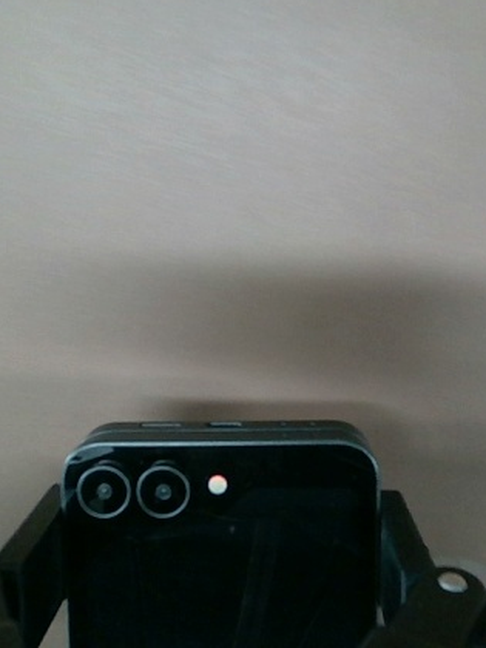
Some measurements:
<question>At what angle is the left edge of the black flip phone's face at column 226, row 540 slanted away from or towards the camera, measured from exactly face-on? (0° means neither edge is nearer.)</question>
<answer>3° away from the camera</answer>
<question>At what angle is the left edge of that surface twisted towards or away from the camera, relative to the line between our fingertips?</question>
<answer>1° towards the camera</answer>
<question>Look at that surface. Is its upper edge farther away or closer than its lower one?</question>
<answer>closer</answer>
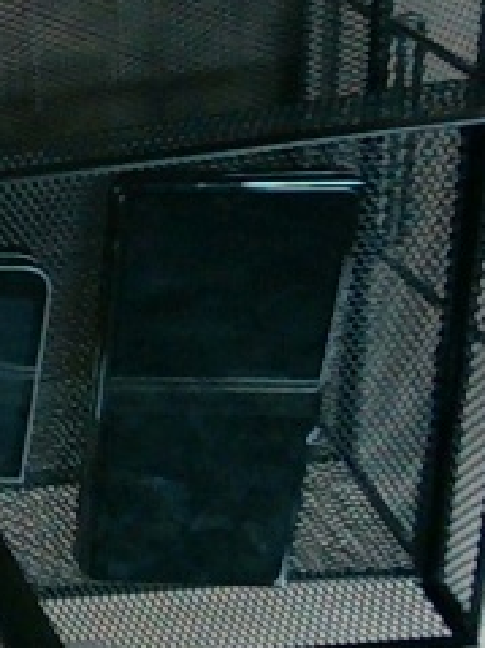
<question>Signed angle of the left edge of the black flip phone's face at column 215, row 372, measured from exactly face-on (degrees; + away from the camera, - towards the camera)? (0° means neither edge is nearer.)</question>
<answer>-18</answer>
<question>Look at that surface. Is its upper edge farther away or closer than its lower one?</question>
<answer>closer</answer>
